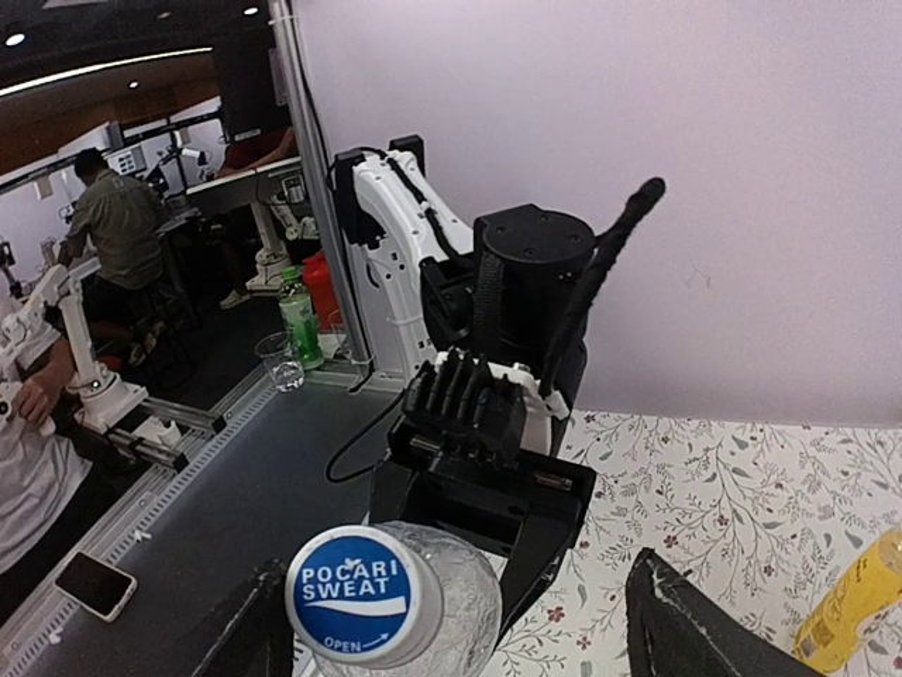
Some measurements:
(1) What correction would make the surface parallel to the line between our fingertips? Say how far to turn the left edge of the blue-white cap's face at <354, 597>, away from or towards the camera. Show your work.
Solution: Normal (right, down, forward): [-0.15, -0.46, -0.88]
Line between the fingertips: [1.00, -0.02, -0.01]
Result: Turn it towards the camera by 8 degrees.
